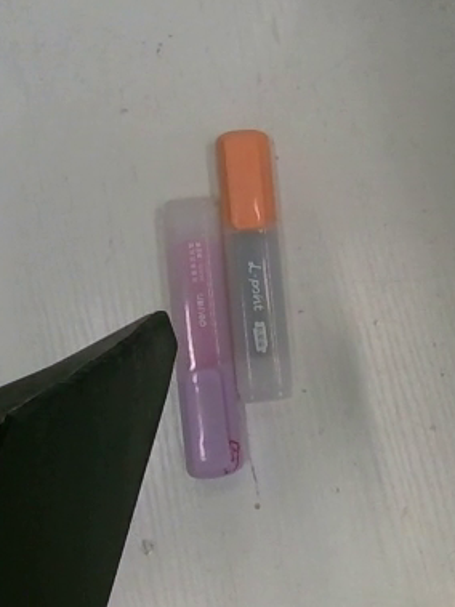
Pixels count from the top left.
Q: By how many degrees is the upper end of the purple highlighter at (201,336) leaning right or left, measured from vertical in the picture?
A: 6 degrees left
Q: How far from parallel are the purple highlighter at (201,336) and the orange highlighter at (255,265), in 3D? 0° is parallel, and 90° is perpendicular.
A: 6 degrees
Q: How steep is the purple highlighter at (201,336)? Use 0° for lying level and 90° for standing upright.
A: 3 degrees
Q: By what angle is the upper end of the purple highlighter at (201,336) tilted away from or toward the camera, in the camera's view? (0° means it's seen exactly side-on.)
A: 5 degrees away from the camera
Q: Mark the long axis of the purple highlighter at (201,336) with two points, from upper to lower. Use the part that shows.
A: (187,199) and (217,477)
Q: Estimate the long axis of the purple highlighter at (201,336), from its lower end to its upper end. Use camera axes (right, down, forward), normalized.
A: (-0.12, -0.99, 0.12)
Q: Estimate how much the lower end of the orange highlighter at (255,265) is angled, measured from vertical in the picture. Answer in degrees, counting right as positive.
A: 6
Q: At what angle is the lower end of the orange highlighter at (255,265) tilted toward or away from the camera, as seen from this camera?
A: 4 degrees toward the camera
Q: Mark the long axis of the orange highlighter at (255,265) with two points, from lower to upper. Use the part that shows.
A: (269,400) and (241,130)
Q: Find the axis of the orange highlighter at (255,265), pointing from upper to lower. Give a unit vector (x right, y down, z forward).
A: (0.10, 0.99, -0.01)
